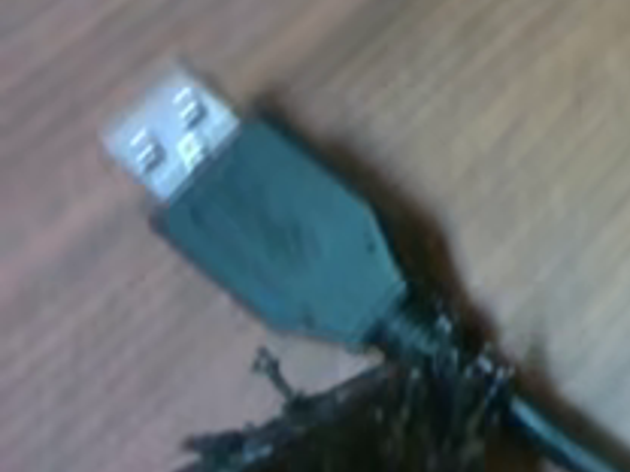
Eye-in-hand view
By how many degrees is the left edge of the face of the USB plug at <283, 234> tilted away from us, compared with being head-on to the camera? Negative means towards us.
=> 36
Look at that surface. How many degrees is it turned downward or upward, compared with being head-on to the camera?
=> 19 degrees up.
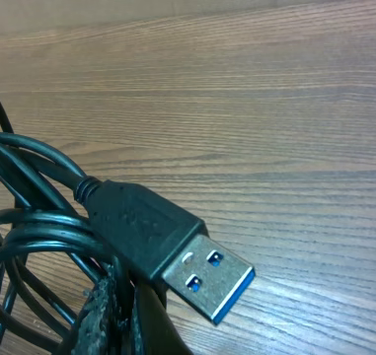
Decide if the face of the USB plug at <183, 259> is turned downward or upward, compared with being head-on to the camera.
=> Up.
